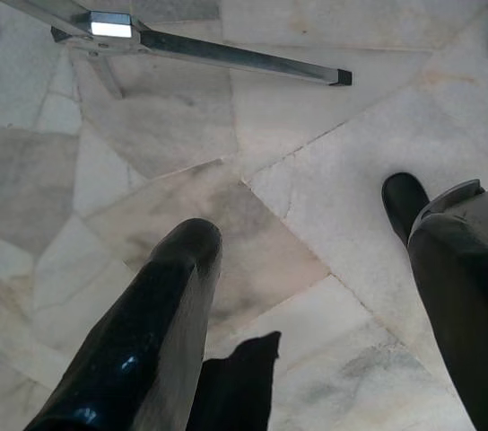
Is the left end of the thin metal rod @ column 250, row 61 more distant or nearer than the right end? Nearer.
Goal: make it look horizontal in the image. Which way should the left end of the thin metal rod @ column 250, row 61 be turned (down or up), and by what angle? Turn it 11 degrees down.
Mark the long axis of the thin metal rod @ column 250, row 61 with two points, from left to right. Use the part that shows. column 140, row 40 and column 351, row 80
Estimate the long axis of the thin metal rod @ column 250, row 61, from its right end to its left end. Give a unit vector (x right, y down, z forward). (-0.78, 0.15, -0.61)
